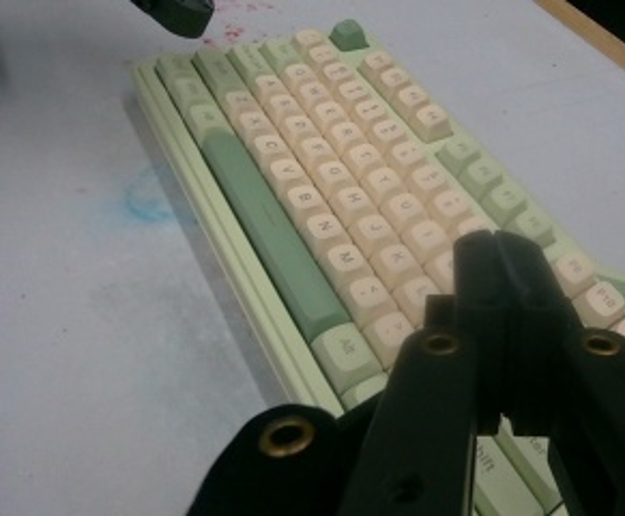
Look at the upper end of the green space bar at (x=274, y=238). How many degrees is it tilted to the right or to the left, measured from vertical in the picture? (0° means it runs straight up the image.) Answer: 30° left.
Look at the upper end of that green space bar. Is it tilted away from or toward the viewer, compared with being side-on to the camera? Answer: Away.
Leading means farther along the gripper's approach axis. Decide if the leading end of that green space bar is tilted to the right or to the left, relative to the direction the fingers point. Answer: Left.
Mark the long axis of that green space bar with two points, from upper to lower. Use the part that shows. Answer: (x=214, y=134) and (x=330, y=332)
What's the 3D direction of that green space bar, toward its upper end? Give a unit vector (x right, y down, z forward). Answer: (-0.42, -0.71, 0.56)
